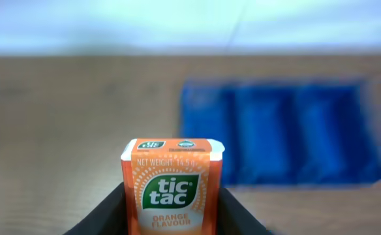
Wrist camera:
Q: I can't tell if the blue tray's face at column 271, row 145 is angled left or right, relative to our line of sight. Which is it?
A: right
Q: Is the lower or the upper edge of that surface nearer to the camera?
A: the lower edge
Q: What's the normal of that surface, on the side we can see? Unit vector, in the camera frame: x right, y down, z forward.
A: [0.09, -0.31, -0.95]
